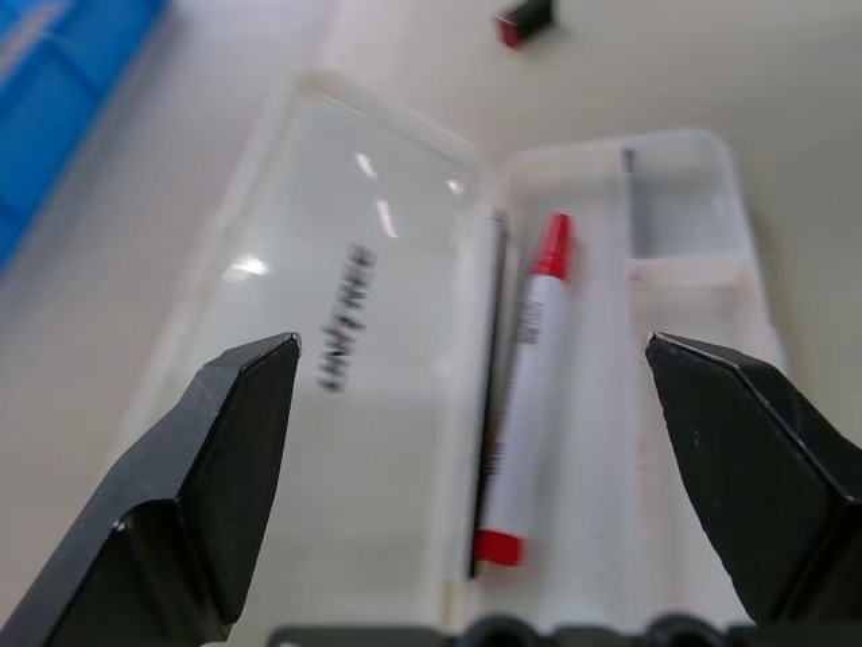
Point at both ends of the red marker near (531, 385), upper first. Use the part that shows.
(560, 213) and (500, 564)
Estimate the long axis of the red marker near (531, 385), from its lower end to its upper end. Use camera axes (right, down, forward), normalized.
[0.24, -0.85, 0.46]
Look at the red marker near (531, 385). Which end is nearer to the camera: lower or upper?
lower
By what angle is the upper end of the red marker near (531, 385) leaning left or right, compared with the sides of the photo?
10 degrees right
